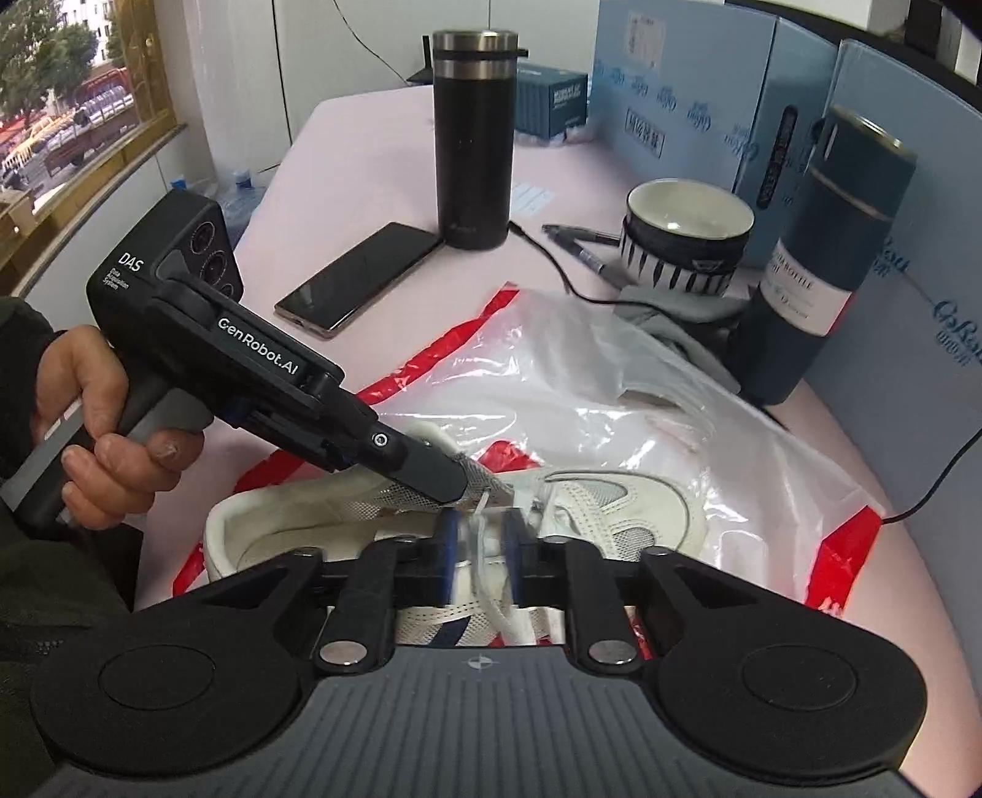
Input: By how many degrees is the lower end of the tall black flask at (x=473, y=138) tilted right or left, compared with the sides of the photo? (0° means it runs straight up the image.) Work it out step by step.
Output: Ends: lower (x=472, y=249); upper (x=475, y=29)
Result: left by 1 degree
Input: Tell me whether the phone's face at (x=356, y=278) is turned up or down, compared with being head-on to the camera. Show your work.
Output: Normal (right, down, forward): [0.02, -0.64, -0.77]
Result: up
